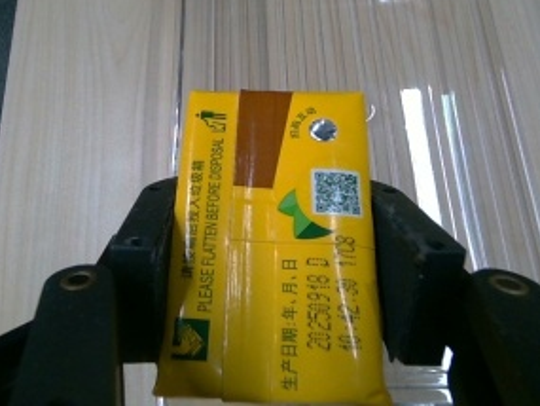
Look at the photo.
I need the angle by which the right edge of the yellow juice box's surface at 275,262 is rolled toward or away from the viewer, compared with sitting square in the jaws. 1 degree away
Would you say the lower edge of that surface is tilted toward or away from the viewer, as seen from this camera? toward
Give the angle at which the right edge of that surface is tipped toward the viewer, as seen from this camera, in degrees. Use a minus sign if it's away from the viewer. -8
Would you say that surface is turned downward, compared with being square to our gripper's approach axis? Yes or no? no
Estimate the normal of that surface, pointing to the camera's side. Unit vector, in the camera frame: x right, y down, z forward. [0.12, -0.29, -0.95]
